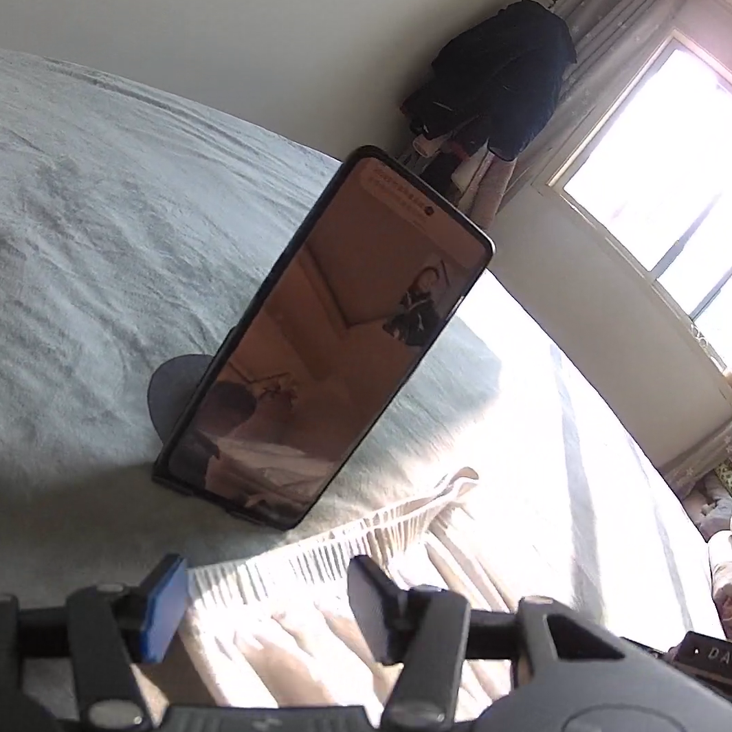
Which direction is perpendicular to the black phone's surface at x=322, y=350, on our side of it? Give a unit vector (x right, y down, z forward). x=0.32, y=0.34, z=-0.89
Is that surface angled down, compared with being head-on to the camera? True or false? true
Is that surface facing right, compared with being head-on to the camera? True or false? true
